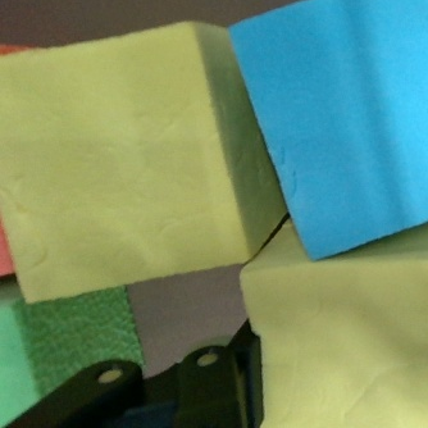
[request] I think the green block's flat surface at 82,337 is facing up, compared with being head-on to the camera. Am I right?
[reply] Yes.
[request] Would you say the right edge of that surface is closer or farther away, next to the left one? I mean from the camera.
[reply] Farther away.
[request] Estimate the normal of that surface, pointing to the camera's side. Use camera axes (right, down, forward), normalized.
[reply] (0.95, -0.16, -0.27)
